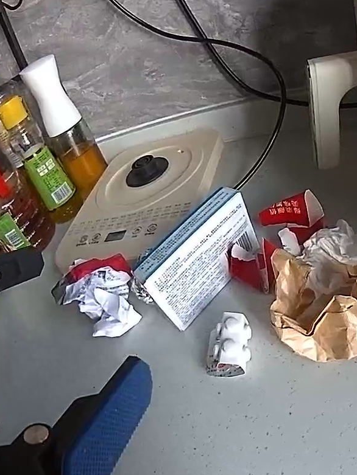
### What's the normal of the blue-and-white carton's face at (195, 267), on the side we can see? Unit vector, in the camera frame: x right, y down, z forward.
x=0.59, y=0.27, z=-0.76

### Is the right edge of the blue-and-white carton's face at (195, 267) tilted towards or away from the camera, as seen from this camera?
Away from the camera

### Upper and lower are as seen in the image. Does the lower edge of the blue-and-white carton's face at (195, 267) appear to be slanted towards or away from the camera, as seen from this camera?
Away from the camera

